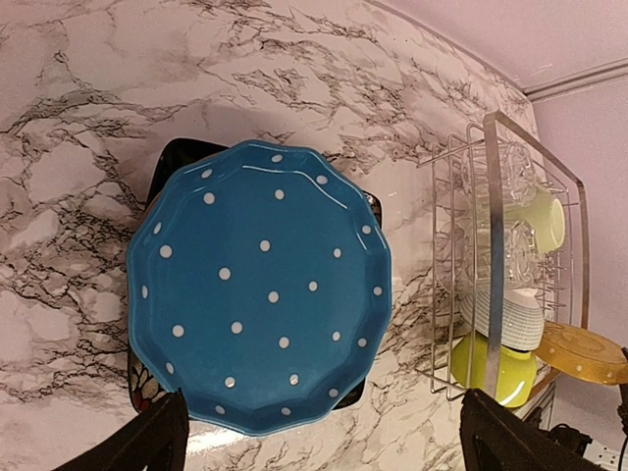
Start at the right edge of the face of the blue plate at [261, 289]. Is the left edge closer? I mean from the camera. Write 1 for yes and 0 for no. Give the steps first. Normal (right, down, forward): x=0.54, y=-0.08, z=-0.84
Result: 1
